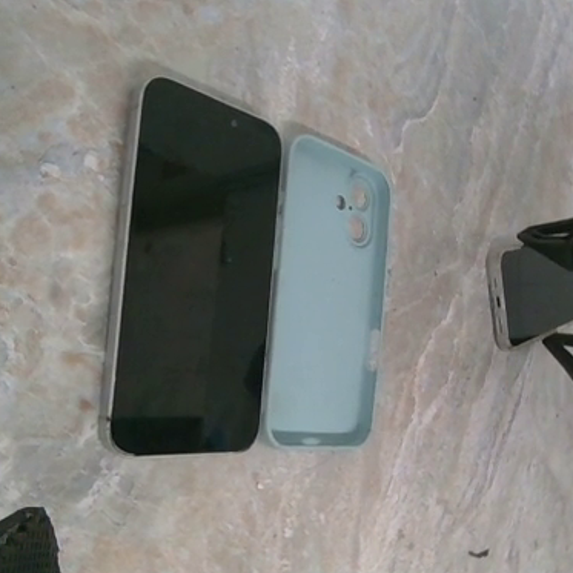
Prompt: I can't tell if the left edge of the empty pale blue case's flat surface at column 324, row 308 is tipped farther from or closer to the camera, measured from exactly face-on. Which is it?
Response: closer to the camera

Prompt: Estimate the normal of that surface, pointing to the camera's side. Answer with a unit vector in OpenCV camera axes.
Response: x=0.67, y=-0.07, z=-0.74

